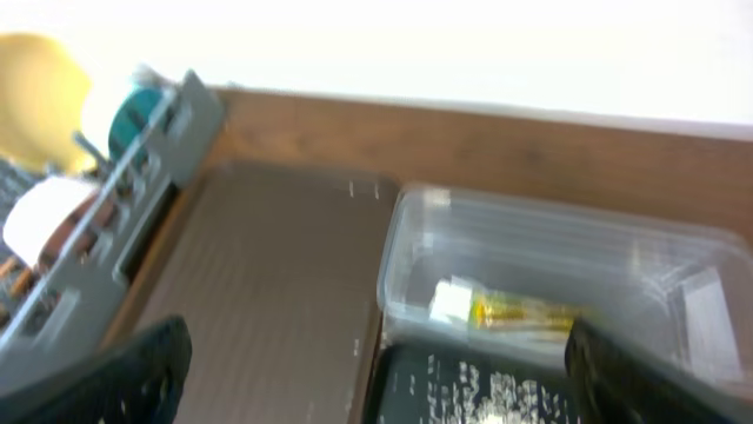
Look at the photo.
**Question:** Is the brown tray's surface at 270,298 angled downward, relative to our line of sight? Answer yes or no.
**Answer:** no

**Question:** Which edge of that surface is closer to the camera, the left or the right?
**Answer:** right

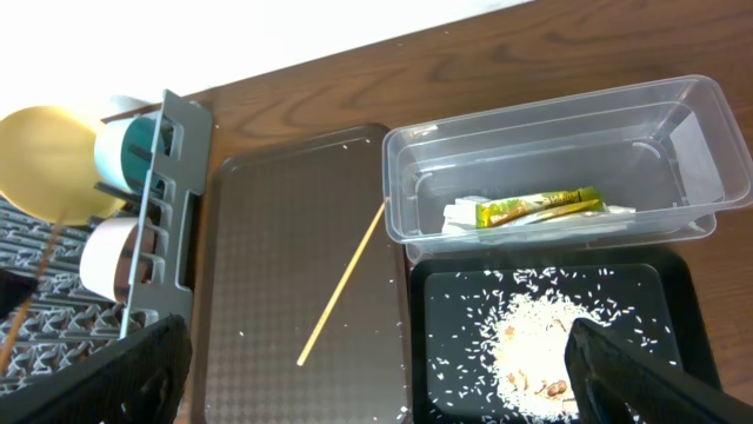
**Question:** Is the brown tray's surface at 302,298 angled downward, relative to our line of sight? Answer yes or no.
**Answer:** no

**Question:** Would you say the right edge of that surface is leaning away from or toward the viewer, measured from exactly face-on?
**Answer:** toward

